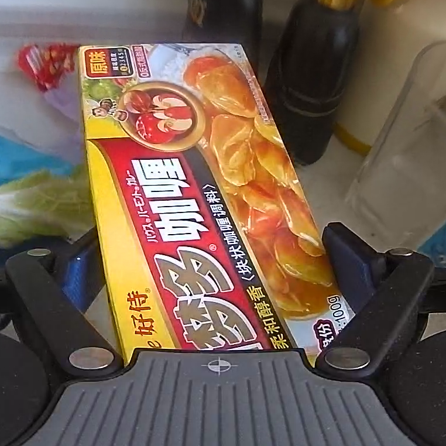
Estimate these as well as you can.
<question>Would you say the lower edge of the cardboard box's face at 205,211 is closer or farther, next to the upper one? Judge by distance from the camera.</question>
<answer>closer</answer>
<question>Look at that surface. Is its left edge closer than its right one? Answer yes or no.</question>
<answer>yes</answer>
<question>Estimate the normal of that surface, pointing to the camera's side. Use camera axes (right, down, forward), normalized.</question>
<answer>x=0.26, y=-0.45, z=-0.85</answer>
